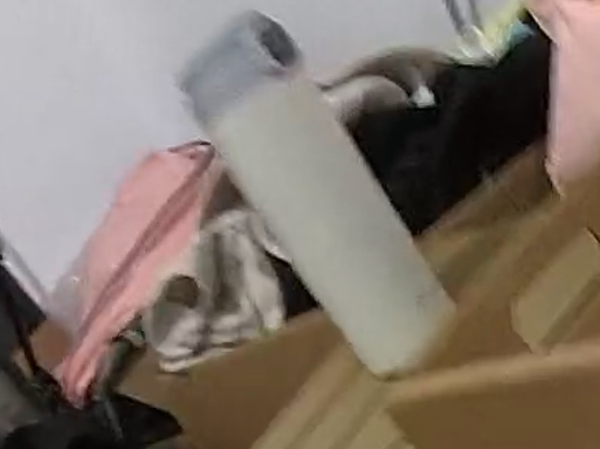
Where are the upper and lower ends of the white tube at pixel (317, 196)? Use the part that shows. (213, 37) and (429, 356)
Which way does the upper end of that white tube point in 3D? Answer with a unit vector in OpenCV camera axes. x=-0.59, y=-0.79, z=-0.15
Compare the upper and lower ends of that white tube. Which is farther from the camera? The lower end
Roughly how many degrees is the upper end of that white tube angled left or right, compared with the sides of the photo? Left by 34°
